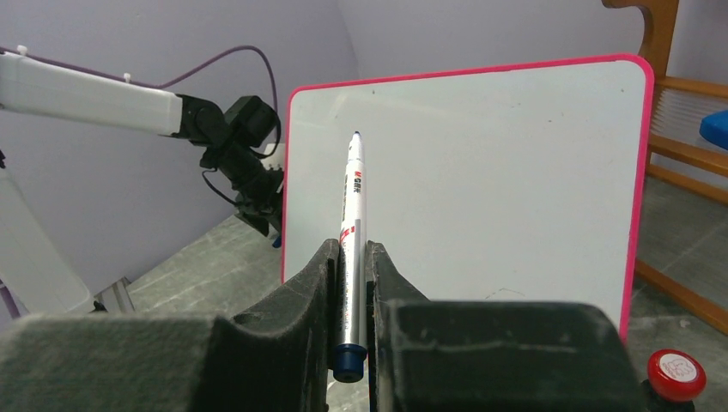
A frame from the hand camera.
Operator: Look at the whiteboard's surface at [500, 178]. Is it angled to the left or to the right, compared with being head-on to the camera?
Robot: to the left
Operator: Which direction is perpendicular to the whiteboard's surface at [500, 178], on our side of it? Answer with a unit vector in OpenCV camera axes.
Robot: x=-0.54, y=0.04, z=-0.84
